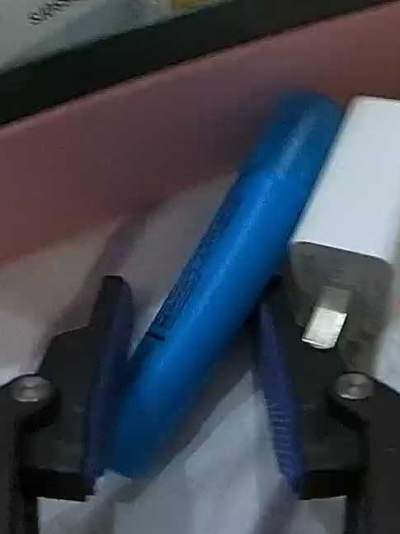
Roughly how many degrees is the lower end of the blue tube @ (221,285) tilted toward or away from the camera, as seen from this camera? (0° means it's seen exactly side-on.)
Toward the camera by 14 degrees
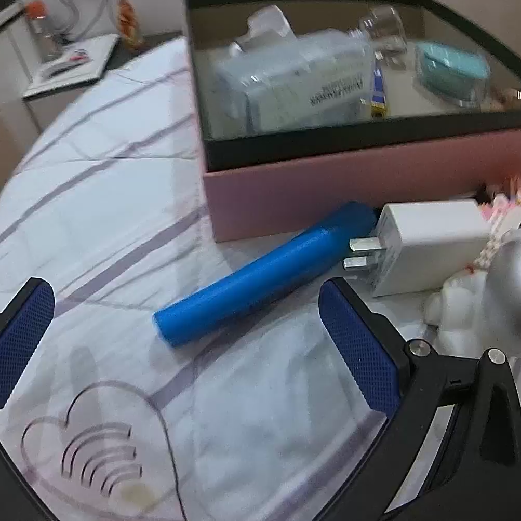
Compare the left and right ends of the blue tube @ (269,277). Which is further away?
The right end
